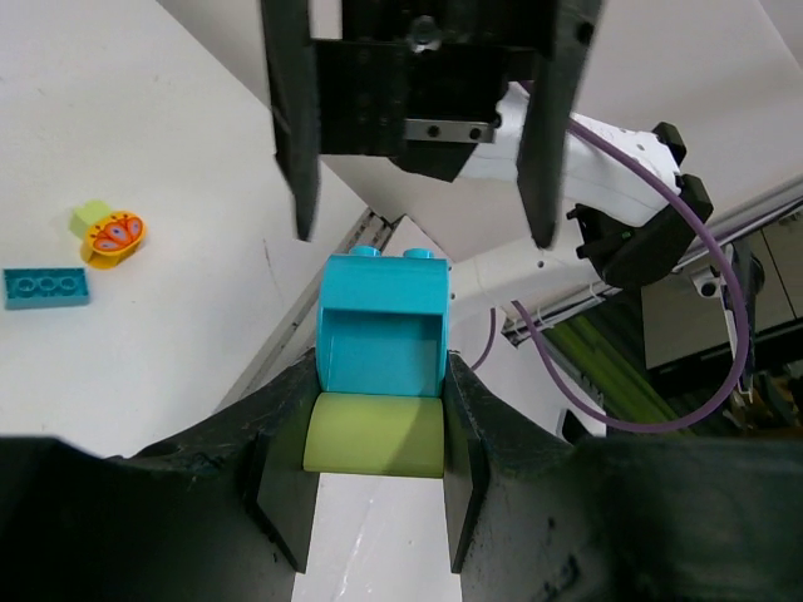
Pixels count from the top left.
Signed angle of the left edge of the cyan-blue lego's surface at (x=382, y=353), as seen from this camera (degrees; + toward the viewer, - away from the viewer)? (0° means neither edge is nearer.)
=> -4
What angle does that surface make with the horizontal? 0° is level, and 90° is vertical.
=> 48 degrees
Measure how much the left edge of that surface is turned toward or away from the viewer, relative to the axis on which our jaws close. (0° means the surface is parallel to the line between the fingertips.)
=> 1 degree away from the viewer
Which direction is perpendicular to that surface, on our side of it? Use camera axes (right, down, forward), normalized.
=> (-0.03, -0.06, -1.00)
